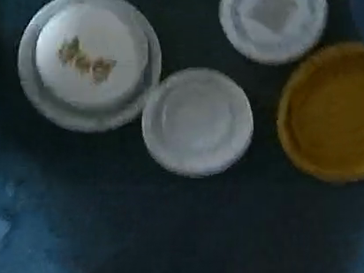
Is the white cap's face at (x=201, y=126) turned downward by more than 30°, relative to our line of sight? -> No.
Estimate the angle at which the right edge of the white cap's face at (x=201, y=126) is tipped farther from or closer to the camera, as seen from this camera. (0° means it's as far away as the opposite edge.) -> Closer by 1°.
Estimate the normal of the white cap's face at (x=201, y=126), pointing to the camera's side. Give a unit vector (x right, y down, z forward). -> [-0.06, 0.25, -0.97]
